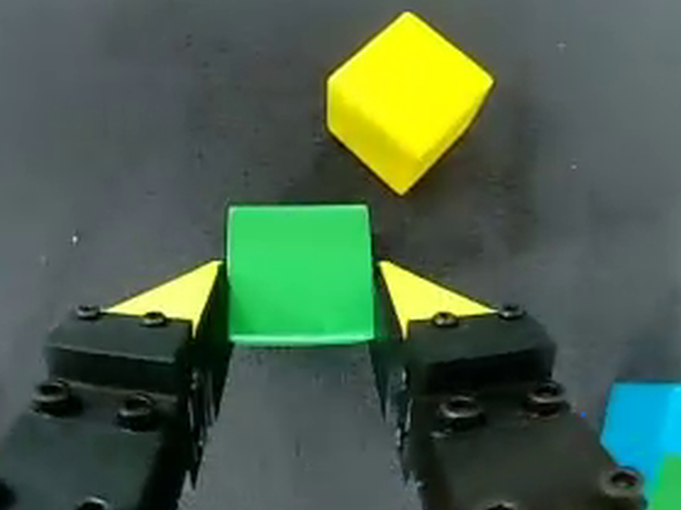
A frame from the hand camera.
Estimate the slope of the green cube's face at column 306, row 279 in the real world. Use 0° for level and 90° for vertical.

4 degrees

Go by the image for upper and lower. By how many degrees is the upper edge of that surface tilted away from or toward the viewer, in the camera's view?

away by 4 degrees

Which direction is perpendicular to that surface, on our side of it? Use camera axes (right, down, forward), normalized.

x=0.07, y=-0.11, z=-0.99

